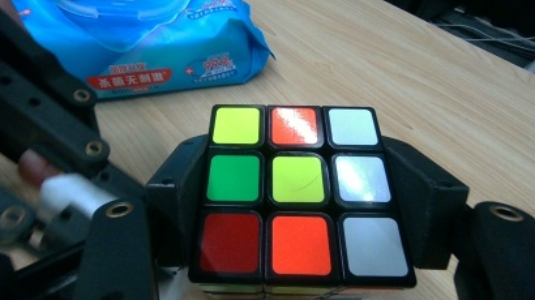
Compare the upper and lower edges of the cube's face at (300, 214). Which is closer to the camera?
lower
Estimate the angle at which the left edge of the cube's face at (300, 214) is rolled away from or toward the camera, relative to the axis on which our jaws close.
0 degrees
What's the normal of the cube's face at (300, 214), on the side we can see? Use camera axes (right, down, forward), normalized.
(0.03, -0.52, -0.85)
